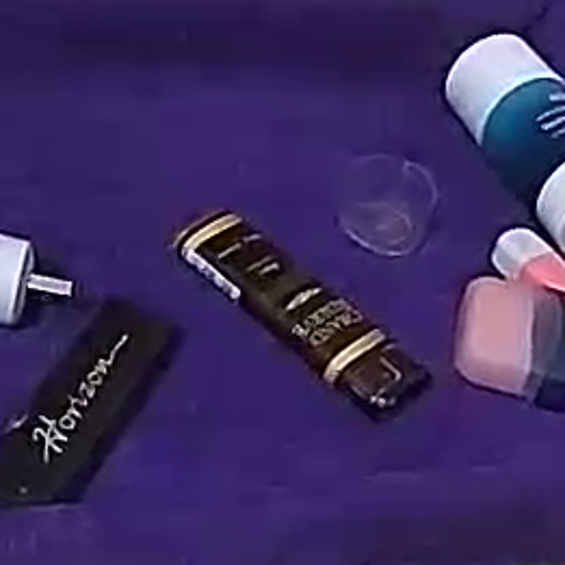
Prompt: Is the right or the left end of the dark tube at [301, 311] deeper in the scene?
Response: The left end.

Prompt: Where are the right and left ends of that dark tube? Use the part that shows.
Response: [412, 407] and [189, 217]

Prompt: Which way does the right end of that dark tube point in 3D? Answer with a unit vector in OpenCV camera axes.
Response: (0.71, 0.59, -0.39)

